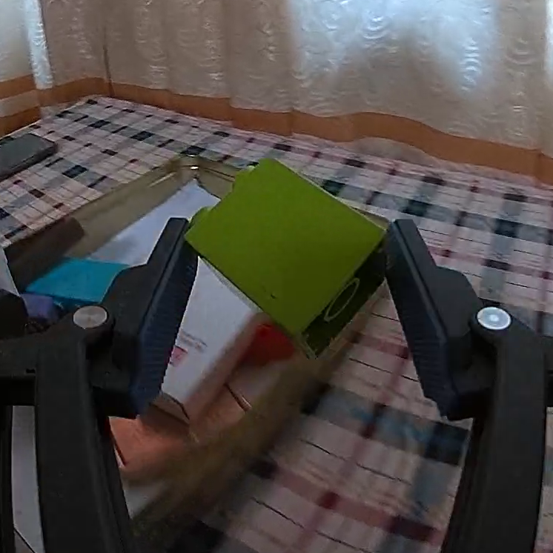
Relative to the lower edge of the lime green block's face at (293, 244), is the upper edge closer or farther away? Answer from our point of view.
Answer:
farther away
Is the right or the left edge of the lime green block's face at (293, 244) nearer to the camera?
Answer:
right
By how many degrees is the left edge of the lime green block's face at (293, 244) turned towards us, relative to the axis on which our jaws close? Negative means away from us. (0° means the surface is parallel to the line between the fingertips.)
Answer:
-8
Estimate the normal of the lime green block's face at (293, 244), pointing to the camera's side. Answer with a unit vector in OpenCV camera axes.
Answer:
x=-0.16, y=-0.33, z=-0.93
